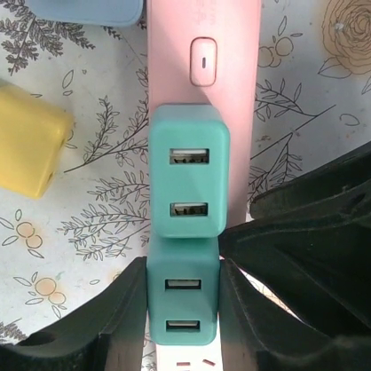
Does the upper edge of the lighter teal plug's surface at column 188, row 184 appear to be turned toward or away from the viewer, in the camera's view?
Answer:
Toward the viewer
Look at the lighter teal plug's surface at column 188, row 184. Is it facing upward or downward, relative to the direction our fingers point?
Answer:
Upward
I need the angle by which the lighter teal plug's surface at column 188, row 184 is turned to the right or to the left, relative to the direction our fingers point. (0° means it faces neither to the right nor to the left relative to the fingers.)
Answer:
2 deg to the right
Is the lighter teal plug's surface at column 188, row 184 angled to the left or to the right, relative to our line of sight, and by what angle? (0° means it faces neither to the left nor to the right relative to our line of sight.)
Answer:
2 deg to the right
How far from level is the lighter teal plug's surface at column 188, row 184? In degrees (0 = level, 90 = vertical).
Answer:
3 deg
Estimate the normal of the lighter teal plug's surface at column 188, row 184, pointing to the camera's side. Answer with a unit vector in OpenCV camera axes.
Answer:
(0.03, 0.28, -0.96)
